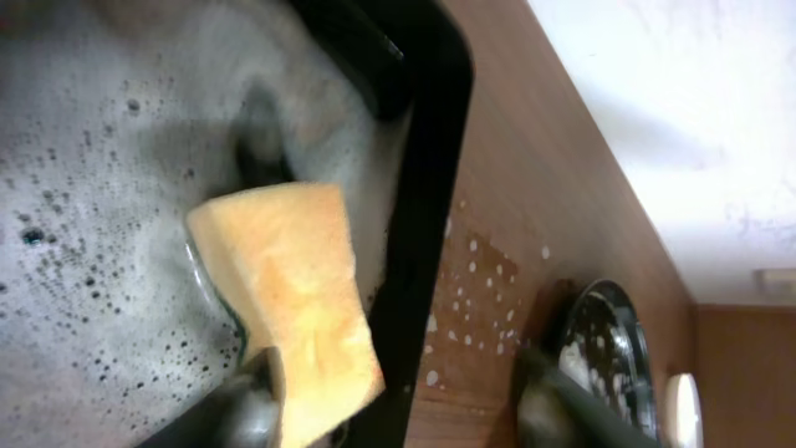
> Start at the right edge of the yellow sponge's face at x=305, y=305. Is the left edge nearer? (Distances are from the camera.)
yes
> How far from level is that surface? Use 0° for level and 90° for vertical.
4 degrees
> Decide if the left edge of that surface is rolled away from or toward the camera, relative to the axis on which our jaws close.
toward
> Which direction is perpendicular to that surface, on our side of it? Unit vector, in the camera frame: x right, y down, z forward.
(0.68, -0.13, -0.72)
